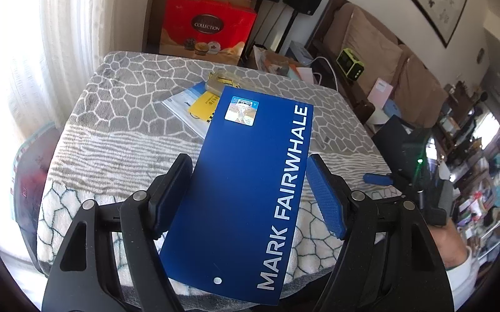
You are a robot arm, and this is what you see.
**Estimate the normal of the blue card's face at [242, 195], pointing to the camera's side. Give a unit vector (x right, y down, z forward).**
(0.08, -0.38, -0.92)

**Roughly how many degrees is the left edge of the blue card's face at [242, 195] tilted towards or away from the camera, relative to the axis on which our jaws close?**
Towards by 3°.

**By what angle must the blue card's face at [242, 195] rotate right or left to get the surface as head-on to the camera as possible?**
Turn it left by 3°.

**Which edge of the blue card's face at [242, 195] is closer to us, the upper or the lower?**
Lower.

